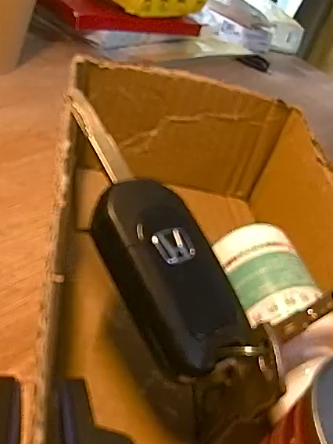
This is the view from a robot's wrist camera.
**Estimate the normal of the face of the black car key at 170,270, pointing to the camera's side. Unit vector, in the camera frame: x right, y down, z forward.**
[0.41, -0.54, -0.73]

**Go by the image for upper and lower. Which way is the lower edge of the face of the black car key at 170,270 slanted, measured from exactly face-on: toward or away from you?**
toward

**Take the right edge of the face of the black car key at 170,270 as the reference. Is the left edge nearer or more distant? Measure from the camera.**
nearer

